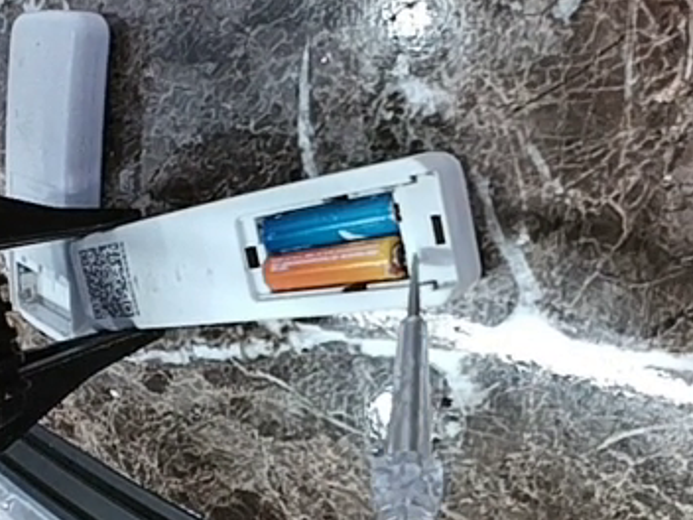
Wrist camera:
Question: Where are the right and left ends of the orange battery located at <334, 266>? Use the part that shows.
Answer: <404, 257> and <264, 275>

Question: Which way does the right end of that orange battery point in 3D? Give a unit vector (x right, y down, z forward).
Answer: (0.82, -0.11, -0.56)

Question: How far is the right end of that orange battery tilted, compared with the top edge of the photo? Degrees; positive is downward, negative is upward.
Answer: -8

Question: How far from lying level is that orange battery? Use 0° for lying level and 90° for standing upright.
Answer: 1°

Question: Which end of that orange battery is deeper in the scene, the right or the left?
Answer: left

